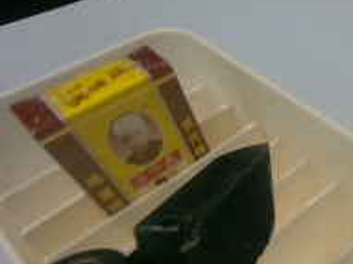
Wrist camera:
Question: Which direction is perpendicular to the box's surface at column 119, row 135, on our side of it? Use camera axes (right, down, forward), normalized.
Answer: [0.49, 0.49, -0.72]

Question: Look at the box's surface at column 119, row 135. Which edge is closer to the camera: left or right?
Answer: left

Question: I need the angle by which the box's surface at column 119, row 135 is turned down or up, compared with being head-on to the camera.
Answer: down by 33°

